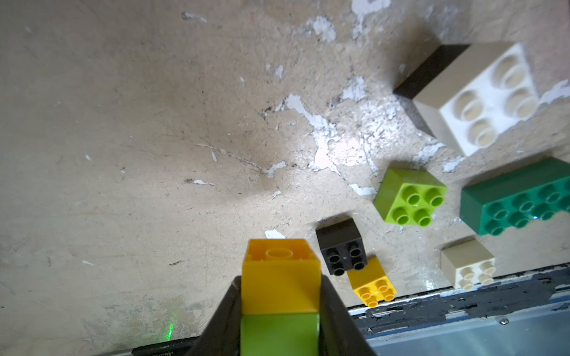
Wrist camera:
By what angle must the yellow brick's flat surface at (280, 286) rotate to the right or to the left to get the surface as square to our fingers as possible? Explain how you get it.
Normal (right, down, forward): x=0.10, y=-0.03, z=-0.99
Fingers: x=-0.01, y=-0.47, z=0.89
Result: turn it 6 deg to the left
